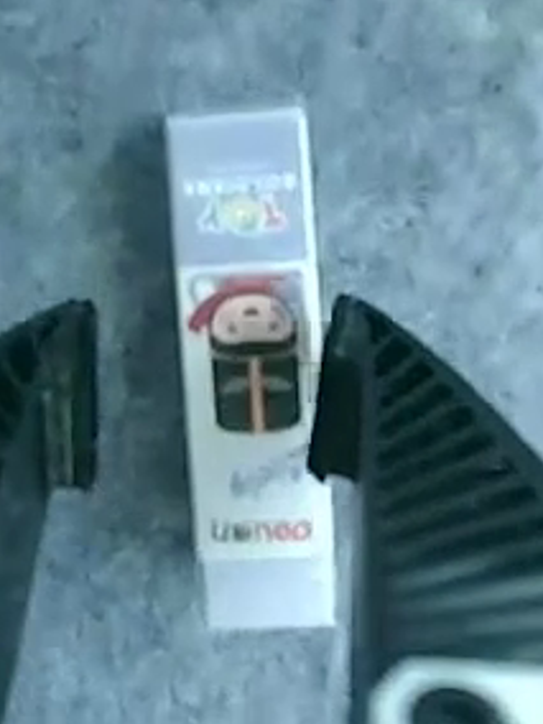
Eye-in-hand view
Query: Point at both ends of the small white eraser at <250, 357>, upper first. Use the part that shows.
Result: <236, 109> and <265, 630>
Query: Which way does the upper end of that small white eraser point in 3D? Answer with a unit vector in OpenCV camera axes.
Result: x=-0.04, y=-0.96, z=-0.26
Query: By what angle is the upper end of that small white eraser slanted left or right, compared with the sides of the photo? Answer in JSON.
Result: {"direction": "left", "degrees": 3}
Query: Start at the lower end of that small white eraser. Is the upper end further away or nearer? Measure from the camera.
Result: nearer
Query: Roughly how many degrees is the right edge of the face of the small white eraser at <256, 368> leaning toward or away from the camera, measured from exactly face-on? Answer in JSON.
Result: {"direction": "toward", "degrees": 1}
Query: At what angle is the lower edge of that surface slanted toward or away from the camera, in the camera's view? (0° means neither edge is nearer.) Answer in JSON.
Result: {"direction": "away", "degrees": 16}
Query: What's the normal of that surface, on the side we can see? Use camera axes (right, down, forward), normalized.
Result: x=0.00, y=0.26, z=-0.96
